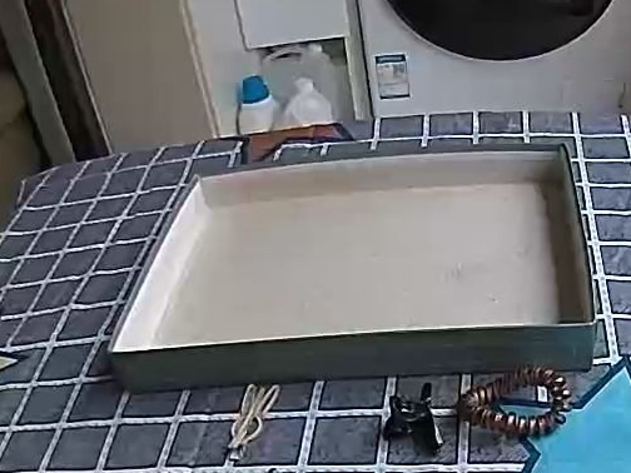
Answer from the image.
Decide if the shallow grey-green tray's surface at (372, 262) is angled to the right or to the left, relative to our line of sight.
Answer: left
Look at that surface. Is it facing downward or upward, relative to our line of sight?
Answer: up
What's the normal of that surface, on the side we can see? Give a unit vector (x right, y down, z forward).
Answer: [-0.20, -0.81, -0.55]
